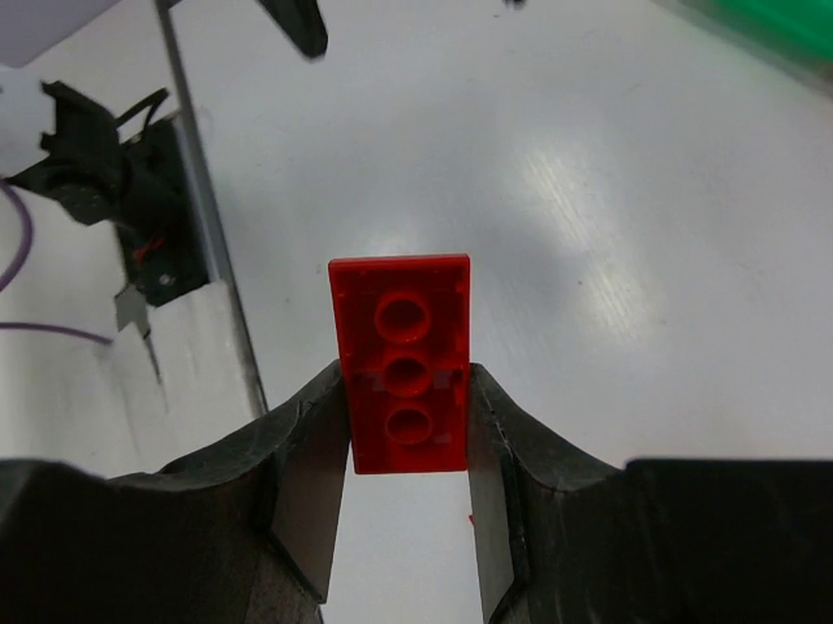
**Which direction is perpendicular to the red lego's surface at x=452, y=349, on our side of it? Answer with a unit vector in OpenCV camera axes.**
x=-0.01, y=0.40, z=-0.92

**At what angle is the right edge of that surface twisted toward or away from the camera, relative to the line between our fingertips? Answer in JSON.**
{"direction": "away", "degrees": 1}

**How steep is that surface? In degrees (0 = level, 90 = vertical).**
40°

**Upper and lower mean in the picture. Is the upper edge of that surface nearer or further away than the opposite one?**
nearer

